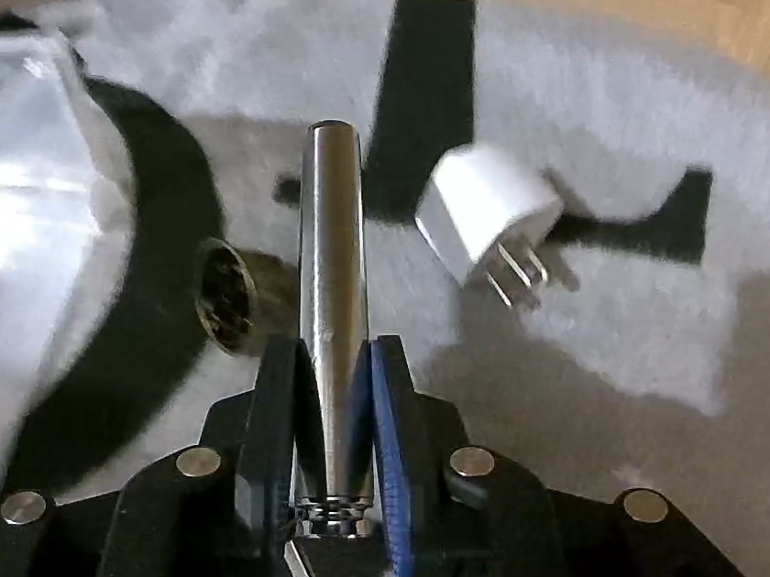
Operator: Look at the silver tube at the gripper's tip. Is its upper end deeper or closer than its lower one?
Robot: Deeper.
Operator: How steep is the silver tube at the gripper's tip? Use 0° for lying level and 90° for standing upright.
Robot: 0 degrees.
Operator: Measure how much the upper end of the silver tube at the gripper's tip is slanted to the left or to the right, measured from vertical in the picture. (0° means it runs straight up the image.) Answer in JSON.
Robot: {"direction": "none", "degrees": 0}
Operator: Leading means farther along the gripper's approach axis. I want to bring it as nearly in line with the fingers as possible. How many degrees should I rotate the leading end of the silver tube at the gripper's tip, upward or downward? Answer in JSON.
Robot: {"turn": "down", "degrees": 38}
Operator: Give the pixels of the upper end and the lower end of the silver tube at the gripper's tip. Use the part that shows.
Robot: (333, 121) and (332, 535)
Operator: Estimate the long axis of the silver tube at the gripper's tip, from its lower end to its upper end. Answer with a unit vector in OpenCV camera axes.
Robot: [-0.05, -0.87, 0.49]
